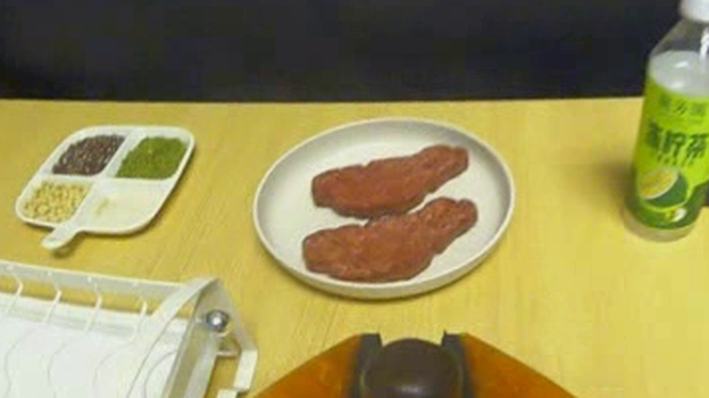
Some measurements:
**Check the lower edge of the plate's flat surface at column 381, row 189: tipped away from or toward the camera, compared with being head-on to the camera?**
Toward.

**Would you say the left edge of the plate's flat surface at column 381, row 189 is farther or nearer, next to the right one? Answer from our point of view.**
Farther.

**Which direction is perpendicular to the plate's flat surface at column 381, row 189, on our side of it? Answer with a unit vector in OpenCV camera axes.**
[-0.19, -0.68, -0.71]

